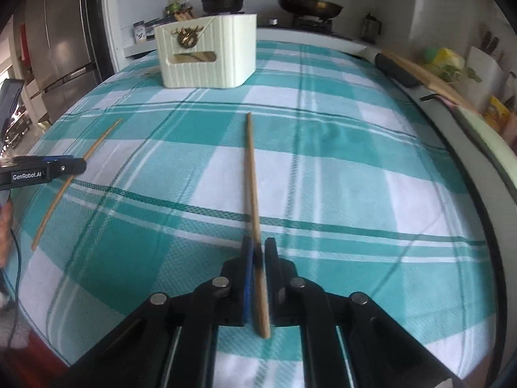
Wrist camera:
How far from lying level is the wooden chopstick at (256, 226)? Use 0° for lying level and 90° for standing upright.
2°

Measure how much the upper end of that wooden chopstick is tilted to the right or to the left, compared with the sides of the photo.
4° left

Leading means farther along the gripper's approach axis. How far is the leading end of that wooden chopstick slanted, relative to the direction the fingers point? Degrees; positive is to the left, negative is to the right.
5

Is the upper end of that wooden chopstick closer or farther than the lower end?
farther

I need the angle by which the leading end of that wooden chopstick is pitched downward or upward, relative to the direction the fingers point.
35° up

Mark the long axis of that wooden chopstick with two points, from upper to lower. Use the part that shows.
(248, 112) and (264, 338)

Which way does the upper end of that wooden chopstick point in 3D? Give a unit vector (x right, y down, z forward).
(-0.07, -0.77, 0.63)

